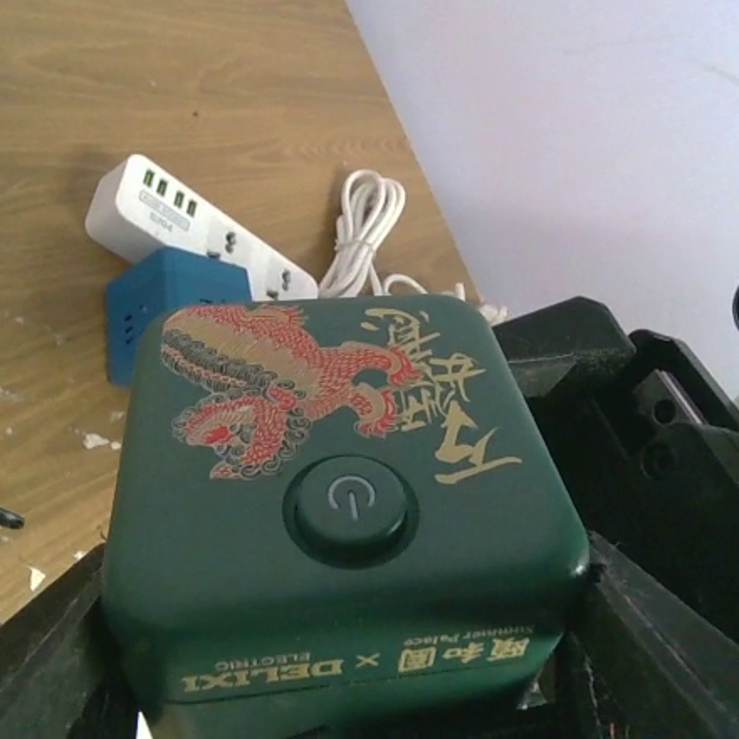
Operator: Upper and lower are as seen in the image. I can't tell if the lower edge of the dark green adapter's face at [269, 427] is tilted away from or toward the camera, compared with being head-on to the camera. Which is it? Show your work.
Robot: Normal (right, down, forward): x=0.06, y=-0.71, z=-0.71
Result: toward
